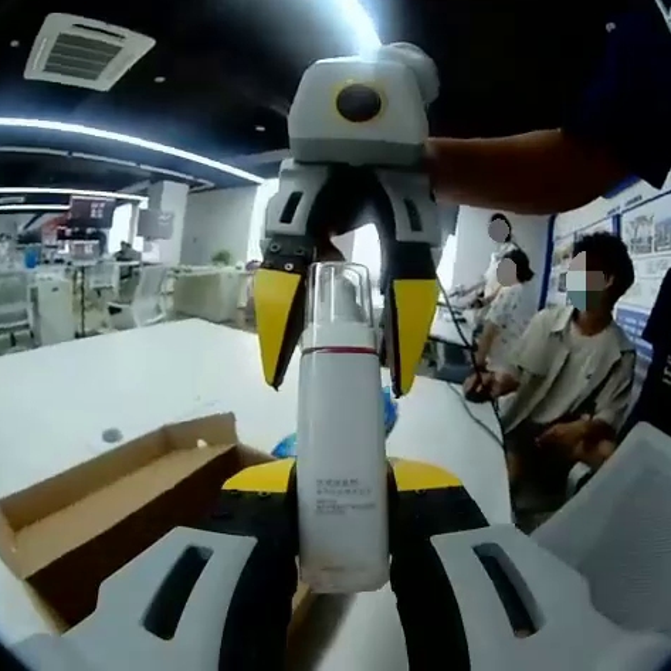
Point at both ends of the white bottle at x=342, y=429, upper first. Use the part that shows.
x=340, y=262 and x=344, y=592
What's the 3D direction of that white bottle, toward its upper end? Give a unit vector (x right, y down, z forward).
(0.00, -0.87, 0.49)
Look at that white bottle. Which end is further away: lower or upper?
Upper.
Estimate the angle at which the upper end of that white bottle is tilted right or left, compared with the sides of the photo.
1° left.
